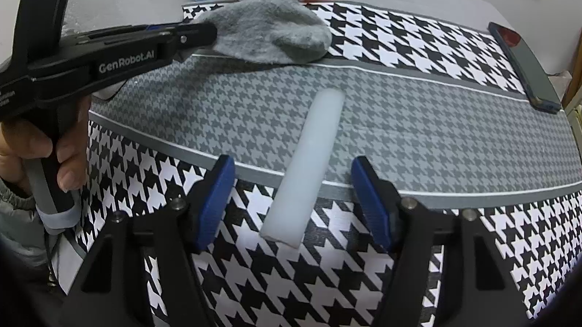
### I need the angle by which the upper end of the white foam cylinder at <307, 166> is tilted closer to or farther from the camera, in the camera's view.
23° farther from the camera.

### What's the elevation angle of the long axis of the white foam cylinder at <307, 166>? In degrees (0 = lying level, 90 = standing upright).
1°.

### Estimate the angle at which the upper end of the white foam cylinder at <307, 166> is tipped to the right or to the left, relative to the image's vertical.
19° to the right.

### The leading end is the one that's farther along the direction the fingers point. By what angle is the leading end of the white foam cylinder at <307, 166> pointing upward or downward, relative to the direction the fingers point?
39° upward.

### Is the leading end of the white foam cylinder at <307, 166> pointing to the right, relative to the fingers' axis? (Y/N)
Y

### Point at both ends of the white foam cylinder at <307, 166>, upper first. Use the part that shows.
<333, 88> and <278, 243>

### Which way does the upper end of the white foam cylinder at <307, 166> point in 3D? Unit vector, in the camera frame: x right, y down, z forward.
(0.34, -0.88, 0.33)

